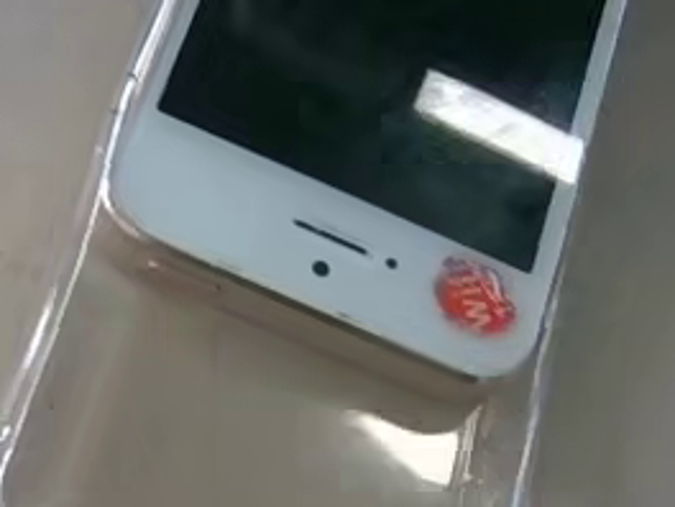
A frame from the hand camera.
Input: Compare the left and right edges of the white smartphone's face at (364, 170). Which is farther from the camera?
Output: Right.
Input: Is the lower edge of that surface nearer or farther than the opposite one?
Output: Nearer.
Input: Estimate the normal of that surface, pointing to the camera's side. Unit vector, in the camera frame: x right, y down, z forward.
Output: [0.36, -0.56, -0.74]
